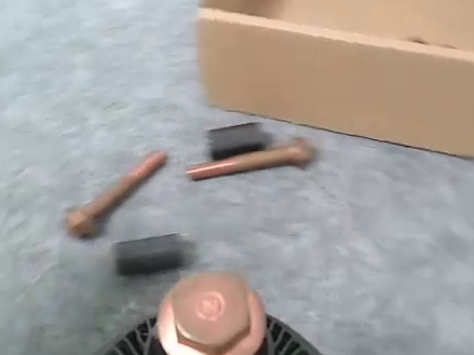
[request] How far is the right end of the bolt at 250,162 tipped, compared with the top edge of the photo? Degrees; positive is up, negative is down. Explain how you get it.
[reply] Ends: right 314,149; left 187,174
Result: 11
